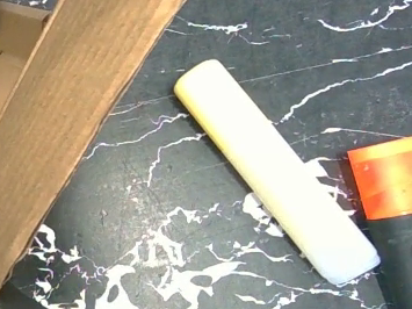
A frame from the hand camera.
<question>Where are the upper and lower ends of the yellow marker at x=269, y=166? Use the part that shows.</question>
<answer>x=190, y=70 and x=360, y=276</answer>
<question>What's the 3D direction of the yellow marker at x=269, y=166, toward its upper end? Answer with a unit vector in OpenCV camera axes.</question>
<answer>[-0.58, -0.81, -0.05]</answer>
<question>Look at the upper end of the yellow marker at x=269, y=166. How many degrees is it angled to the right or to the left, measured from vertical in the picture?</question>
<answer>40 degrees left</answer>
